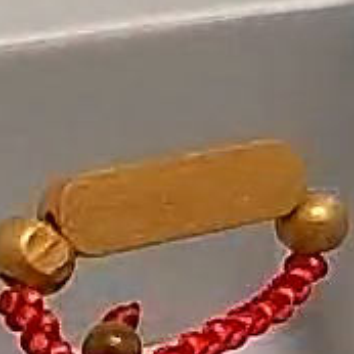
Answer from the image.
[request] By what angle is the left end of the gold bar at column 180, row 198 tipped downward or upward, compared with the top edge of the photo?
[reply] Down by 11 degrees.
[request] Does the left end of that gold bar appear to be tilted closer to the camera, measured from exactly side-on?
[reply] Yep.
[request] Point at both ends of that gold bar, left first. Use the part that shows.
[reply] column 46, row 223 and column 314, row 172
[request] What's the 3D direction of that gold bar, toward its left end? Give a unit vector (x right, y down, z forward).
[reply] [-0.89, 0.16, -0.43]
